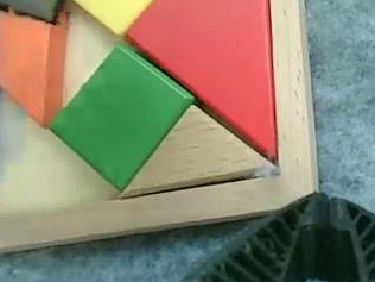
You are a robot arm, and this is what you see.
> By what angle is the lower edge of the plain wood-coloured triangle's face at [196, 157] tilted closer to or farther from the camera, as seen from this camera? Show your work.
Normal (right, down, forward): [-0.46, -0.22, -0.86]
Result: 12 degrees closer.
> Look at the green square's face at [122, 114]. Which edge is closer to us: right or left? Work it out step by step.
Normal (right, down, forward): [-0.47, -0.23, -0.85]
Result: Right.
